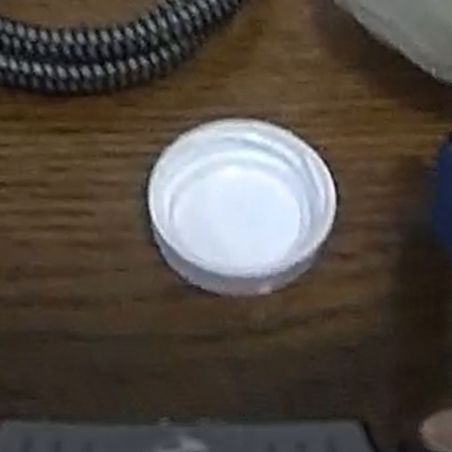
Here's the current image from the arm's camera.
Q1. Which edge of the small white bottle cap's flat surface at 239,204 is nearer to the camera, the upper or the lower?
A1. Lower

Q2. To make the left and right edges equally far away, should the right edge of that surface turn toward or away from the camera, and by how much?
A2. Turn it 2° toward the camera

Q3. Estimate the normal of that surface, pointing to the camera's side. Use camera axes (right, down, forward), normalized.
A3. (0.02, -0.44, -0.90)

